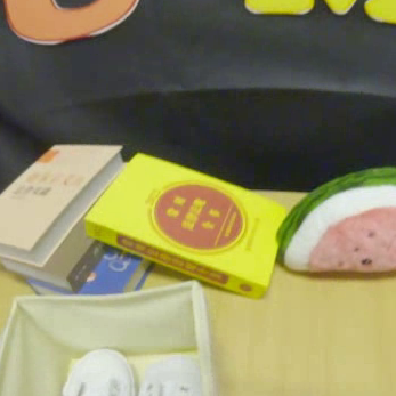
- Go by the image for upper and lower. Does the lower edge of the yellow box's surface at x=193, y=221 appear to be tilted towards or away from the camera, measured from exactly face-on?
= Towards the camera
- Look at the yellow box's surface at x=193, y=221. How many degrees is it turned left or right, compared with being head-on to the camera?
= Right by 12 degrees
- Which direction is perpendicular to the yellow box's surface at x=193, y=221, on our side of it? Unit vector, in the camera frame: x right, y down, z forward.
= [0.18, -0.69, -0.70]
